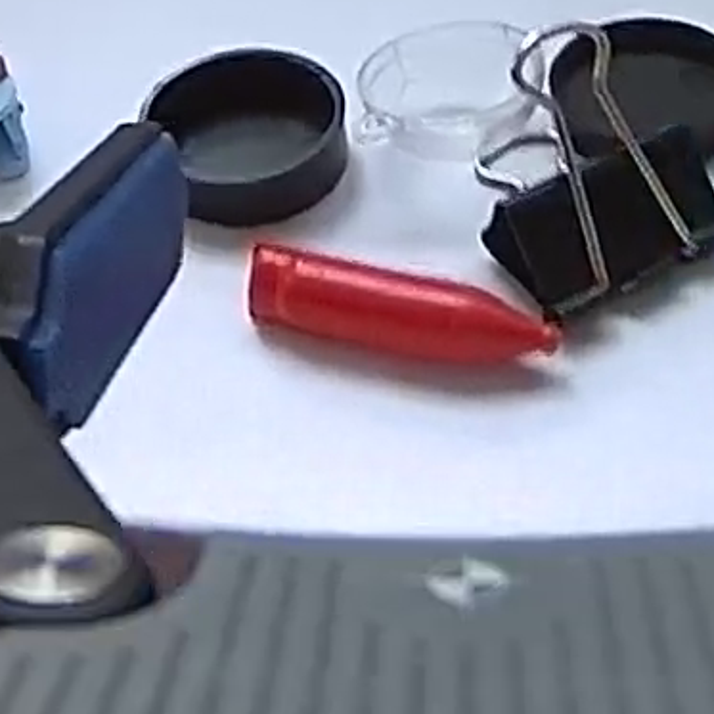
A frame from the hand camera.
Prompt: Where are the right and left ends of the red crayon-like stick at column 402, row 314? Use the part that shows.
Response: column 559, row 345 and column 244, row 279

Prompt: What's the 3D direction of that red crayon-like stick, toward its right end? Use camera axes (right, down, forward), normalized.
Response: x=0.94, y=0.21, z=-0.27

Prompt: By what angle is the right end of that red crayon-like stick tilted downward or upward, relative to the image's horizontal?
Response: 12 degrees down

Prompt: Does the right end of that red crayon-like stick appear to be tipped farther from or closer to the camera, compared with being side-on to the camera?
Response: Closer

